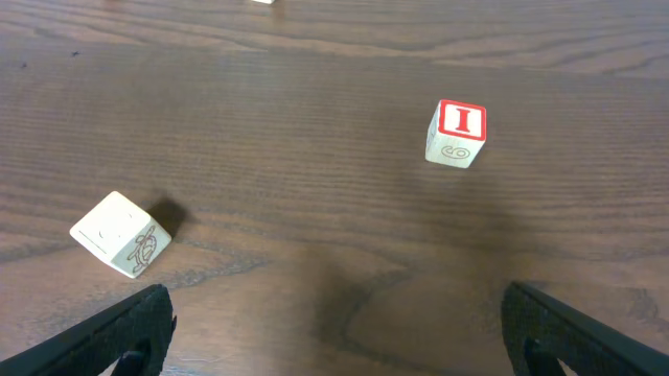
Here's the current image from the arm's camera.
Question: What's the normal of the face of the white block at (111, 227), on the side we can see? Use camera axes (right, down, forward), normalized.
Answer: (0.05, -0.47, -0.88)

